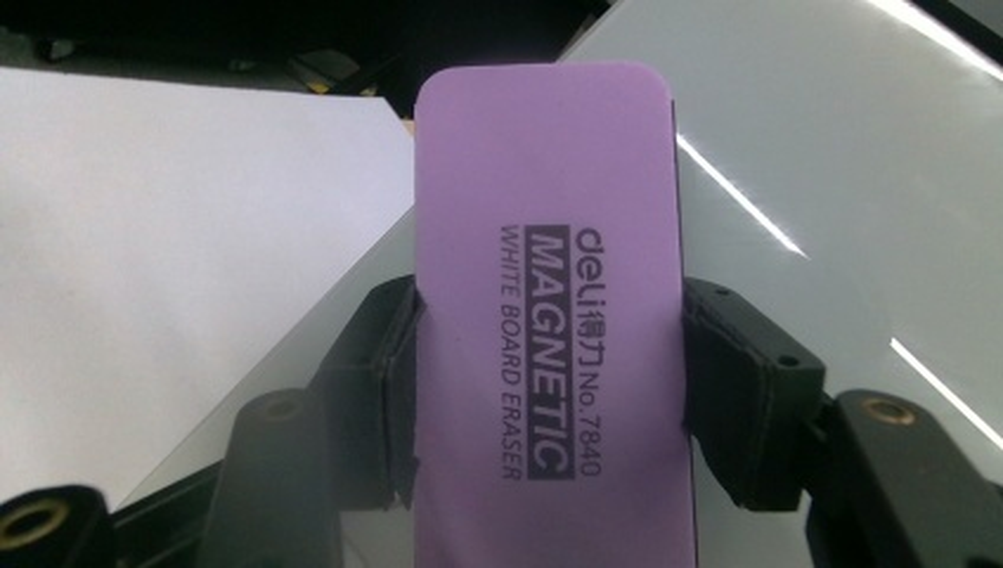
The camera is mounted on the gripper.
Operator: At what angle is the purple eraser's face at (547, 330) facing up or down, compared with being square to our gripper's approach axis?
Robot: up by 24°
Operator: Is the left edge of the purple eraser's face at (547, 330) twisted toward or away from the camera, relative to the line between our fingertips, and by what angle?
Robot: away from the camera by 5°
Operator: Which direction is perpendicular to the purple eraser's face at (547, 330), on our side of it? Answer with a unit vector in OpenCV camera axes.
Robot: (-0.07, -0.11, -0.99)
